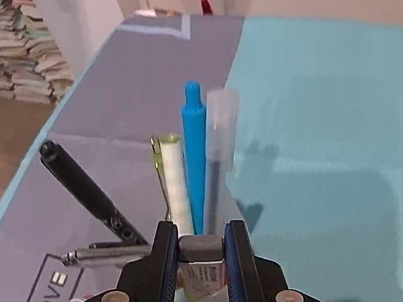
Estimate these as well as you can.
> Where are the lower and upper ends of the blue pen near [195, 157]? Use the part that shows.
[197, 234] and [193, 81]
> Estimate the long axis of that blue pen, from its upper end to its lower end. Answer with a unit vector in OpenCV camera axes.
(0.02, 0.91, 0.42)
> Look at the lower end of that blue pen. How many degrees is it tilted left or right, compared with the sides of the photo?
right by 1 degree
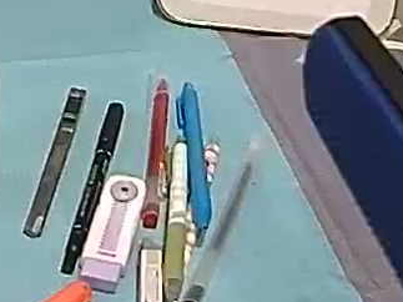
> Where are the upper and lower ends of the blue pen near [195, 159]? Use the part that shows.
[186, 83] and [203, 235]
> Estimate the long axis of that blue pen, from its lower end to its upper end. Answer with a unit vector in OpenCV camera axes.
(-0.10, -0.66, 0.75)
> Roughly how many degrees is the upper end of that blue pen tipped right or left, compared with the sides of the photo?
left by 7 degrees
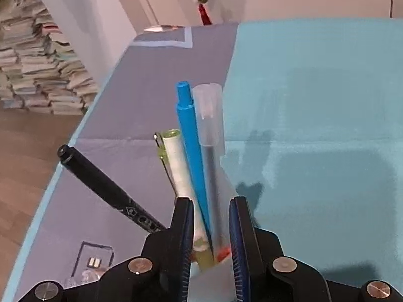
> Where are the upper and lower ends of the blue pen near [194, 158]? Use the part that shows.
[180, 81] and [209, 234]
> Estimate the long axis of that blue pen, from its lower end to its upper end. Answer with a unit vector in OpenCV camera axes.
(-0.15, -0.88, -0.45)
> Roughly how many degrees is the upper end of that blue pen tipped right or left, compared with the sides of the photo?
left by 11 degrees
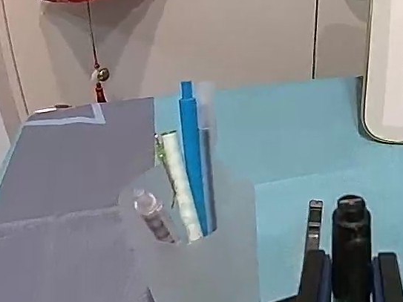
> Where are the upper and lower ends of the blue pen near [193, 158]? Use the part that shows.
[185, 81] and [204, 234]
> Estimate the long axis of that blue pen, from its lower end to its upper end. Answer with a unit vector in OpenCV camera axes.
(-0.12, -0.98, -0.13)
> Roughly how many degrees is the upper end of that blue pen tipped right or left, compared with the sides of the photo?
left by 7 degrees
